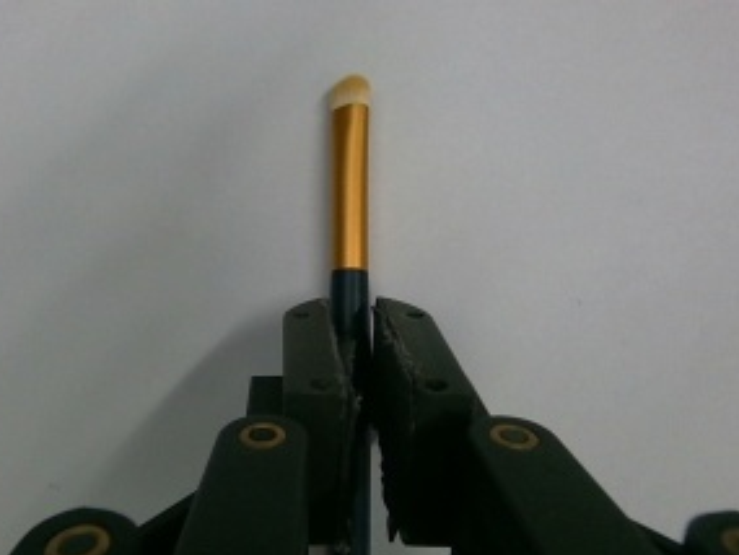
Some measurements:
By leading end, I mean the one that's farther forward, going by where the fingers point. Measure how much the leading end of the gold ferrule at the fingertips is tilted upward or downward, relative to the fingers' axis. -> Up by 66 deg
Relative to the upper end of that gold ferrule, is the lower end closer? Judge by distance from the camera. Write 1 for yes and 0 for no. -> 1
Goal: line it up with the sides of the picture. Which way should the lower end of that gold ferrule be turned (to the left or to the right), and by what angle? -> Turn it right by 1 deg
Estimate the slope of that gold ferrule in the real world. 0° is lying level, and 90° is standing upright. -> 5 deg
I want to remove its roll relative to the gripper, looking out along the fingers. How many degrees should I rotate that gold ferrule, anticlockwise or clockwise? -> Turn it anticlockwise by 1 deg
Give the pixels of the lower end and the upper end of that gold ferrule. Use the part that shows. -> x=348, y=268 and x=351, y=104
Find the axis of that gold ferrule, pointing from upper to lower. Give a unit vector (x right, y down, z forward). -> x=-0.01, y=0.99, z=-0.16
